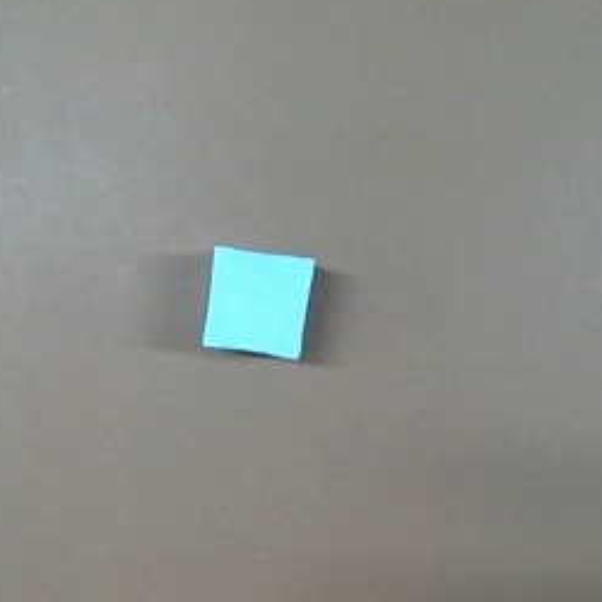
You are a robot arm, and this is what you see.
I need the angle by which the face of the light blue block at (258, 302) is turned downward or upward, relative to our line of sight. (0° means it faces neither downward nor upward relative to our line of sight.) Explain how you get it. Normal (right, down, forward): (-0.01, 0.14, -0.99)
Result: 8 degrees down.
